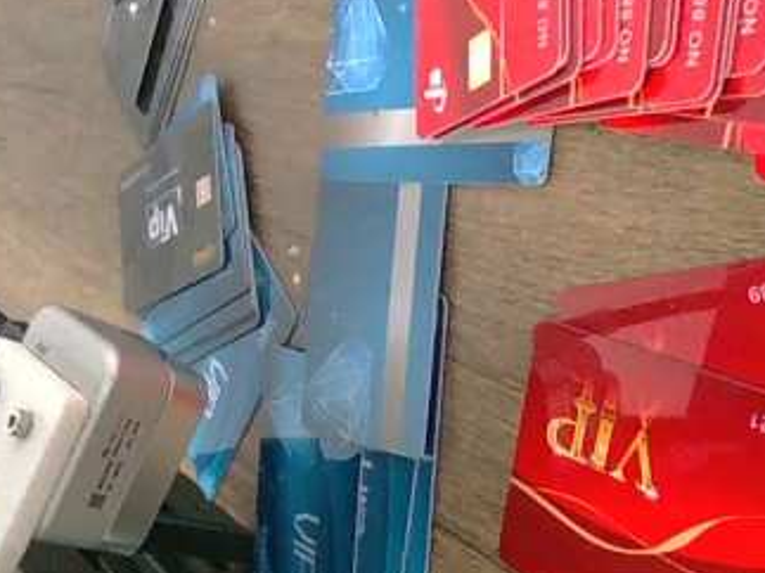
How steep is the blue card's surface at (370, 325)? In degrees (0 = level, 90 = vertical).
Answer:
1°
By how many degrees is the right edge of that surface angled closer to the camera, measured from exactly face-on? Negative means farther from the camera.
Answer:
56
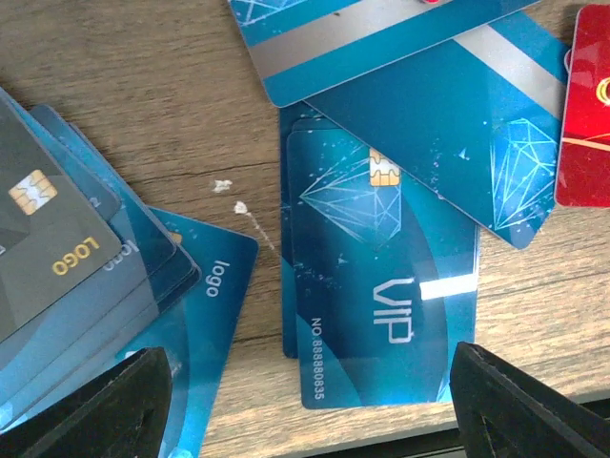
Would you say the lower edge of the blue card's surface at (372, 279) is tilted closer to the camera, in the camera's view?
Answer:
no
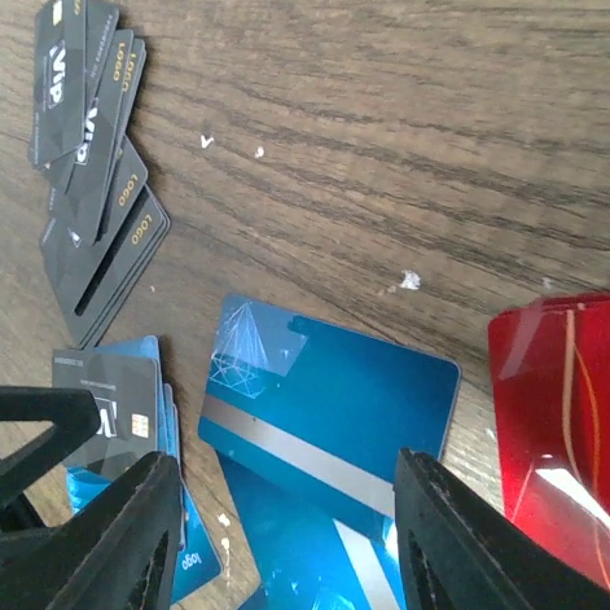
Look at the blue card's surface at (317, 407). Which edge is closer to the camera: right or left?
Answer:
the right edge
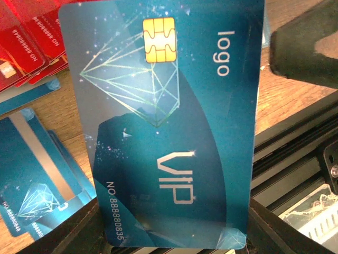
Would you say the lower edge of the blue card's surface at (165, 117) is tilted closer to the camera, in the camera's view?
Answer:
no
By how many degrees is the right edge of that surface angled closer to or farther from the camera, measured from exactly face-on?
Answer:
5° closer to the camera
